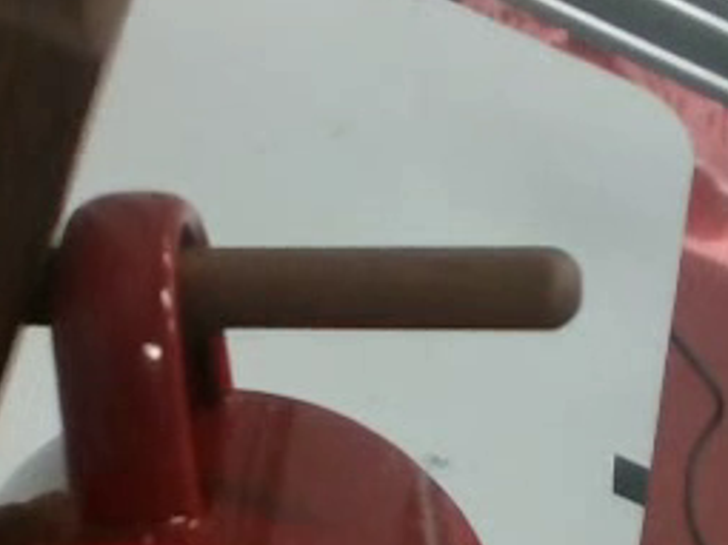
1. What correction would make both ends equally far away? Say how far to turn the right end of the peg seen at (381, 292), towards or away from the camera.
Turn it 14° away from the camera
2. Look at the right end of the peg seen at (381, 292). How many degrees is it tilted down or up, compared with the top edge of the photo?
0°
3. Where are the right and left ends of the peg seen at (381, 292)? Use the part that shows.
(583, 293) and (181, 290)
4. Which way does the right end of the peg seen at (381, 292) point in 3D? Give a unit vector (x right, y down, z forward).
(0.97, 0.01, -0.25)
